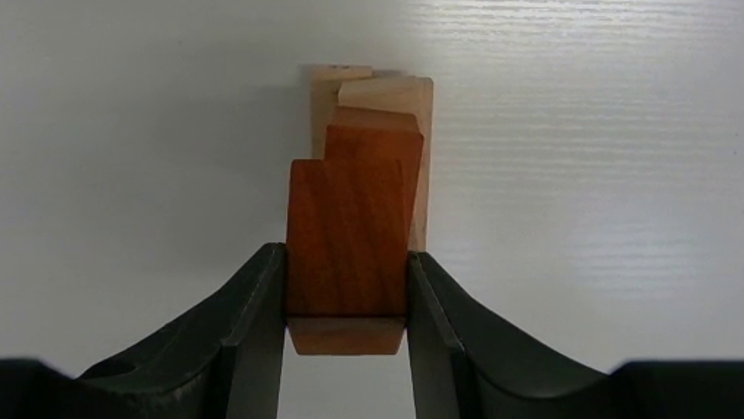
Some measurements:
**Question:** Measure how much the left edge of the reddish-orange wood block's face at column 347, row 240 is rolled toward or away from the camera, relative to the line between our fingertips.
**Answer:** toward by 1 degree

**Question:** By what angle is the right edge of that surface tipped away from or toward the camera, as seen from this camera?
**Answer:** away by 1 degree

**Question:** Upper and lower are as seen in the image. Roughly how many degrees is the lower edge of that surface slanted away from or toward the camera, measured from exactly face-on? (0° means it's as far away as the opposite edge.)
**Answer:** toward by 13 degrees

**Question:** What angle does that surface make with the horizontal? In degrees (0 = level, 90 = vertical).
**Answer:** 37 degrees

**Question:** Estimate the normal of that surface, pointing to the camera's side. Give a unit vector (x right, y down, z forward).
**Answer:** x=0.06, y=-0.28, z=-0.96

